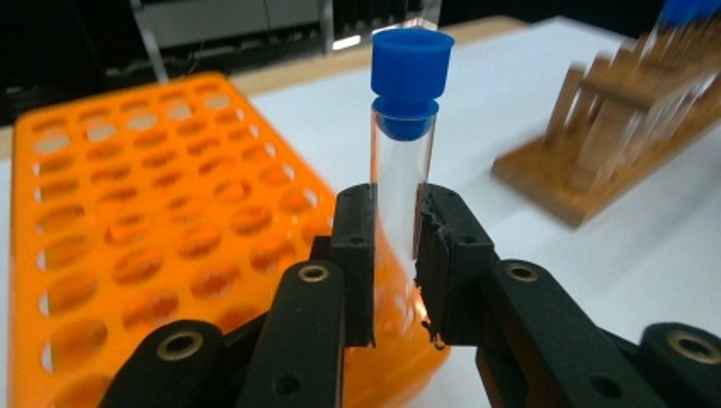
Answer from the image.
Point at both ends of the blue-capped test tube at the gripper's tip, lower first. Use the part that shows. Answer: (394, 274) and (409, 29)
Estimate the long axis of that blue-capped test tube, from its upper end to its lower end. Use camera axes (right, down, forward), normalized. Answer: (0.02, 0.78, 0.63)
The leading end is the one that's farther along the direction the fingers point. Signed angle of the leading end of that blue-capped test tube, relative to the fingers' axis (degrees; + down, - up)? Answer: 68
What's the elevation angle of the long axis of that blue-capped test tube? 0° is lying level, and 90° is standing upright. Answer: 86 deg
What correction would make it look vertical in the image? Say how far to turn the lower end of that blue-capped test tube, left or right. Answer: turn it right by 4 deg
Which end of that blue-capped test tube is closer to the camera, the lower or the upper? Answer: upper
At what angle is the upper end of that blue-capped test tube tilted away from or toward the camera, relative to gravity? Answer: away by 3 deg
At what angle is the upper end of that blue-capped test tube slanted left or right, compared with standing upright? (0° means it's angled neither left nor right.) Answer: left by 3 deg
